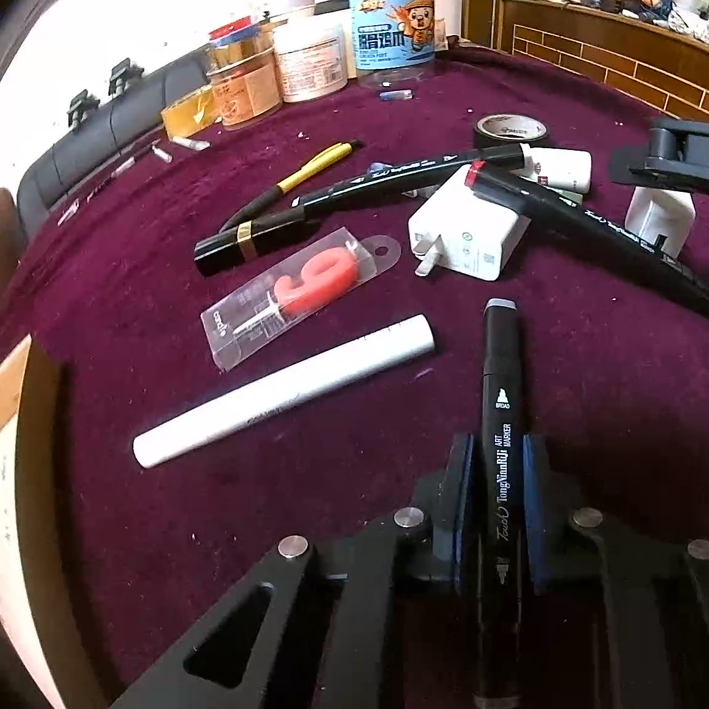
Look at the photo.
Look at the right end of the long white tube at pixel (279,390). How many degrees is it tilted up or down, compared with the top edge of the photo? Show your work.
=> Ends: right (430,329); left (134,456)
Result: Up by 23 degrees
